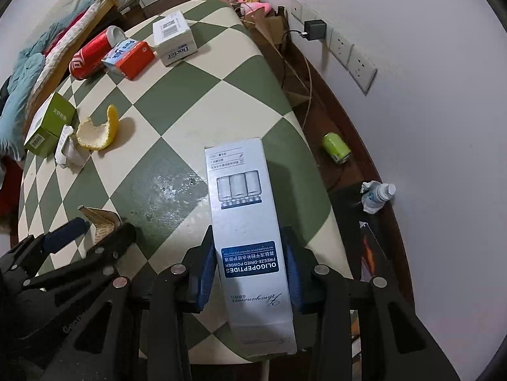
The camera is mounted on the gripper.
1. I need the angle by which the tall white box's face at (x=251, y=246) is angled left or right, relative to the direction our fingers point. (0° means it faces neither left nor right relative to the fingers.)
7° left
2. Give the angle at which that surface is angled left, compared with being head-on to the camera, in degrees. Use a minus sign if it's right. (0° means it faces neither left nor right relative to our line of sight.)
5
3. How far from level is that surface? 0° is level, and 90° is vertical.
3°
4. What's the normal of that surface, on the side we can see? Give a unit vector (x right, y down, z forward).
(-0.08, -0.25, -0.97)
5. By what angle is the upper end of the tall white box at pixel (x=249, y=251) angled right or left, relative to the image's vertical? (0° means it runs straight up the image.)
8° left
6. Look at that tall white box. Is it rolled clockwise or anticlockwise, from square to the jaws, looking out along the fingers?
anticlockwise
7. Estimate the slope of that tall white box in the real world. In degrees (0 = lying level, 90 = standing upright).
0°
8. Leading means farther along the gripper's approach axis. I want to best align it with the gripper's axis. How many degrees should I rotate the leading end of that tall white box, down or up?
turn it 57° down
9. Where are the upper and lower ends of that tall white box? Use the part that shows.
(x=234, y=141) and (x=266, y=359)
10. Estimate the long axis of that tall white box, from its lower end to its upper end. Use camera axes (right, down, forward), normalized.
(-0.15, -0.96, 0.25)
